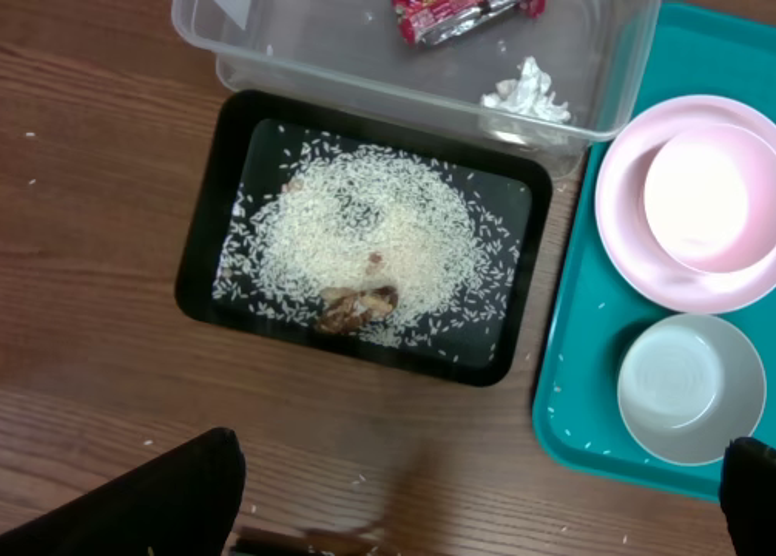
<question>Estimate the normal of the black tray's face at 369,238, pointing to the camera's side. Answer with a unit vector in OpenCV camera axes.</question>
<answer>(-0.14, -0.02, -0.99)</answer>
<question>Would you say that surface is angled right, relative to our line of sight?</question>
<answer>No.</answer>
